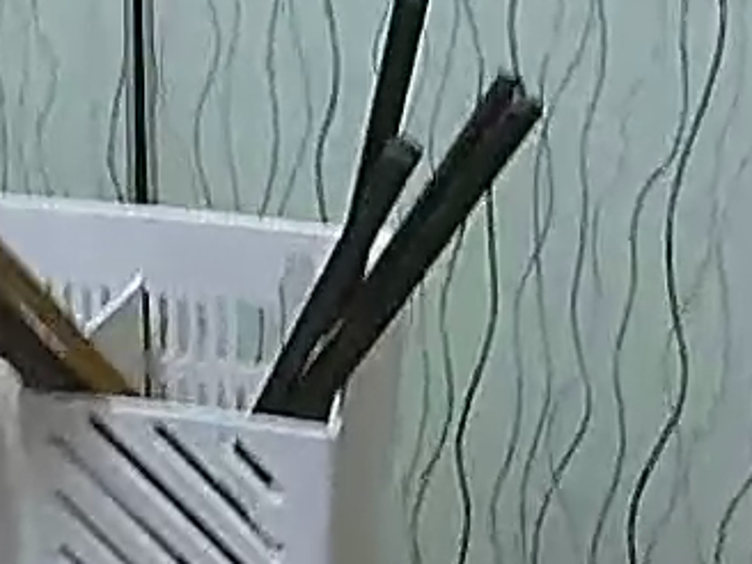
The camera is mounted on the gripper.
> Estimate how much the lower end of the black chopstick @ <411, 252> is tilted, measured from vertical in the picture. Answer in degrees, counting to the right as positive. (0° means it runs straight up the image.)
-34
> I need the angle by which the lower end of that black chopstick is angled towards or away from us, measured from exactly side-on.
away from us by 34 degrees
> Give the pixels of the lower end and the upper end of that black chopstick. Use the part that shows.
<296, 420> and <524, 83>
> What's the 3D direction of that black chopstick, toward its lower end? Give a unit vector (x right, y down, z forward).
(-0.46, 0.68, 0.57)
